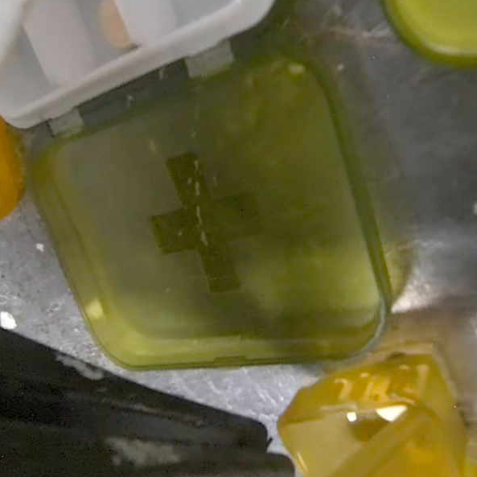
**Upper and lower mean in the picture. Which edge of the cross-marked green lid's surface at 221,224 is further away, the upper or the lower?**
lower

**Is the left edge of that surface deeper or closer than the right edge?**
deeper

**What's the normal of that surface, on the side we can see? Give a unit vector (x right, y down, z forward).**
(-0.48, 0.38, -0.79)

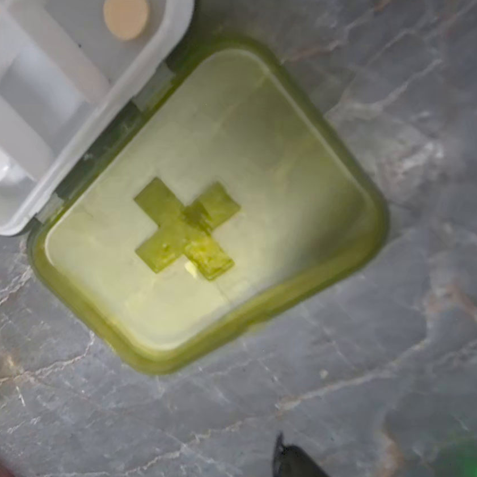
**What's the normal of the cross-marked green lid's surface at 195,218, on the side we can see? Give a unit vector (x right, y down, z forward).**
(-0.02, 0.46, -0.89)

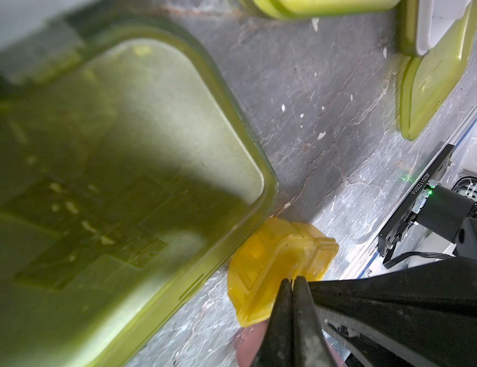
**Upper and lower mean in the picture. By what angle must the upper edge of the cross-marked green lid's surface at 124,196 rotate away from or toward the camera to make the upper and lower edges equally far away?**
turn it away from the camera by 31°

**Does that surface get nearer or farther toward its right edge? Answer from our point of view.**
farther

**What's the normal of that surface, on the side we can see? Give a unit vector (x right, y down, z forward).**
(0.48, 0.47, -0.74)

